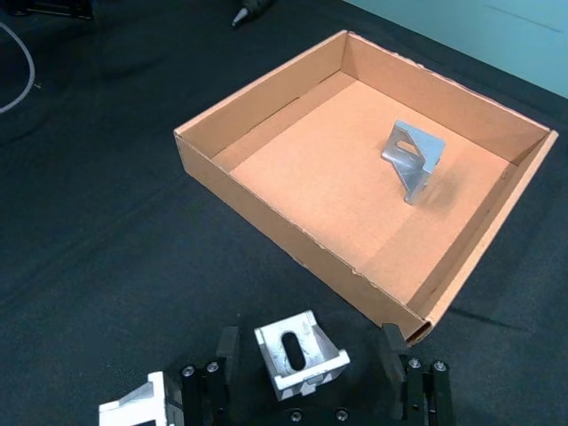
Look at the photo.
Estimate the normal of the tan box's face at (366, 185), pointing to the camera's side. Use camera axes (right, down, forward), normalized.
x=0.06, y=-0.58, z=-0.82

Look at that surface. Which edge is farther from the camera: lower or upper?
upper

